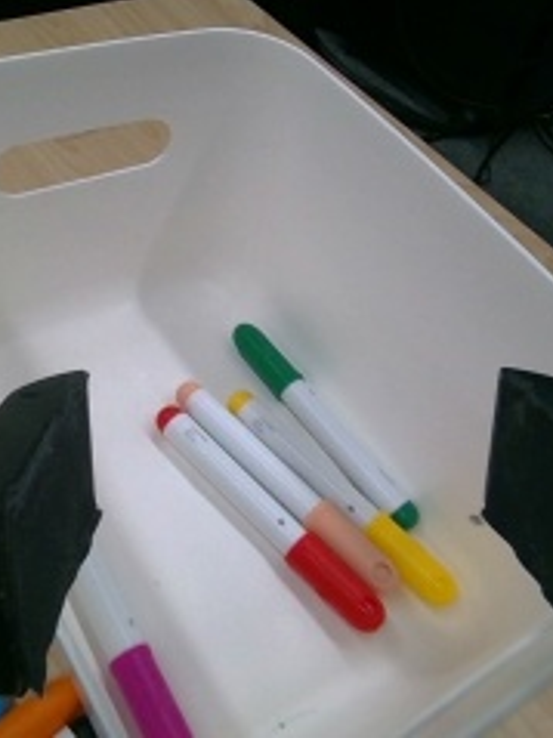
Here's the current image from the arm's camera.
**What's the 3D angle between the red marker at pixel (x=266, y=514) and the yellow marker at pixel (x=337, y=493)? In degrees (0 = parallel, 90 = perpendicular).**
2 degrees

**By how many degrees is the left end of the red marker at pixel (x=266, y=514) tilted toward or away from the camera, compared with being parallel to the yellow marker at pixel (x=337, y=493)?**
1 degree away

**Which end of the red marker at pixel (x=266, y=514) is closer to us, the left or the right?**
right

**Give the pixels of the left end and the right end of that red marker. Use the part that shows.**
(x=160, y=411) and (x=380, y=625)

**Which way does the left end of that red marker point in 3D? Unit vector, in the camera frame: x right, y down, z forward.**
[-0.71, -0.60, 0.37]

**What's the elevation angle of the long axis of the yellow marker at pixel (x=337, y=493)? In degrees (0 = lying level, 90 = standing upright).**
3 degrees

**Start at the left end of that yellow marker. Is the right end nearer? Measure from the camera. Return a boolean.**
true

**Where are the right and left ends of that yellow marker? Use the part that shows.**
(x=456, y=595) and (x=229, y=400)

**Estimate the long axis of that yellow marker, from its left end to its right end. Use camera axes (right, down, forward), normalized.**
[0.73, 0.59, -0.35]

